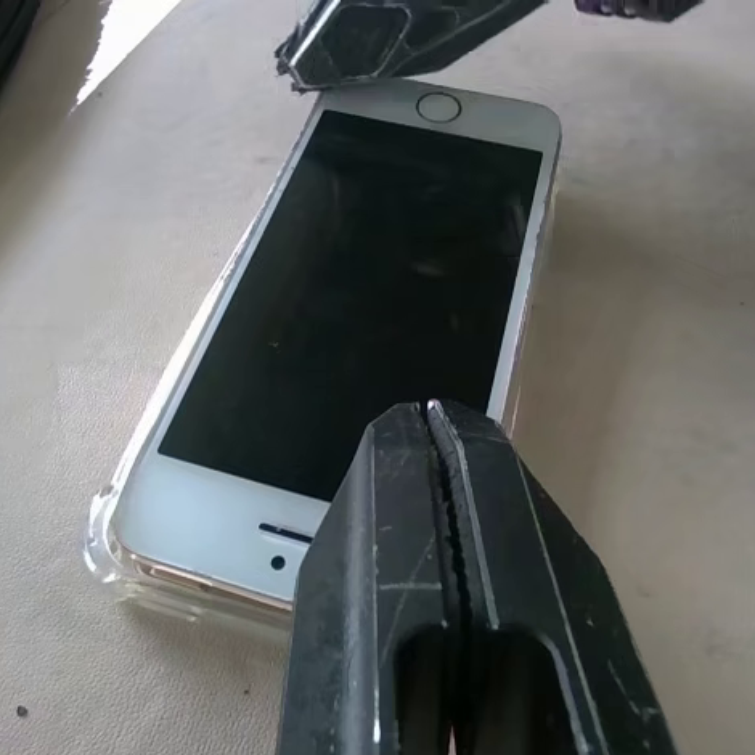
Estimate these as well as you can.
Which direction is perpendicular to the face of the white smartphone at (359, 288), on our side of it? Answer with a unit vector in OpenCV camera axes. (0.02, -0.47, -0.88)
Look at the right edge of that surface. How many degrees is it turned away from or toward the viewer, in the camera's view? 0 degrees
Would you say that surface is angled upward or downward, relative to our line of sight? up
